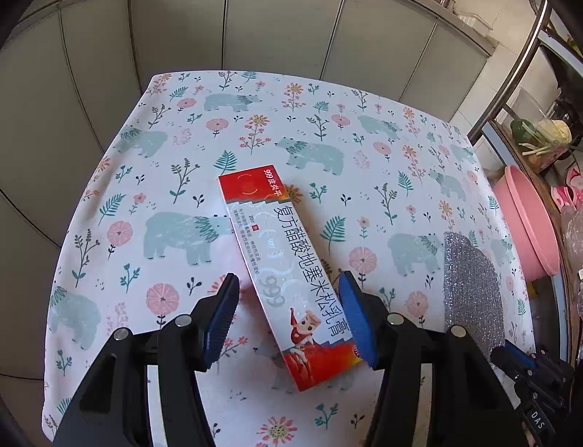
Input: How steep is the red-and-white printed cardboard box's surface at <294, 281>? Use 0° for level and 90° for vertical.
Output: 1°
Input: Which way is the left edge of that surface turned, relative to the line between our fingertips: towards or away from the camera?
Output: towards
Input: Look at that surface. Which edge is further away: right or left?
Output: right
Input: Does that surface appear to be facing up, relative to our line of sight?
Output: yep
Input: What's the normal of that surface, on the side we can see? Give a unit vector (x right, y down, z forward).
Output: x=0.16, y=-0.49, z=-0.86
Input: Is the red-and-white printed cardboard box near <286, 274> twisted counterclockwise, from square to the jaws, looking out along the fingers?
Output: yep
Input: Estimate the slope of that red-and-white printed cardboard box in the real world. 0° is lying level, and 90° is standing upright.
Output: 1°
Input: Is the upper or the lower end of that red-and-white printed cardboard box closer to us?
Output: lower
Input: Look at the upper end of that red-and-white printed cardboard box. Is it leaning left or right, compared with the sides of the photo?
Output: left
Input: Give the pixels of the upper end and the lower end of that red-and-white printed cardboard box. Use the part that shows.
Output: <244, 166> and <331, 379>
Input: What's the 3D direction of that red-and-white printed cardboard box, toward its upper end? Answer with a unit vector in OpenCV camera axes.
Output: x=-0.37, y=-0.83, z=0.41
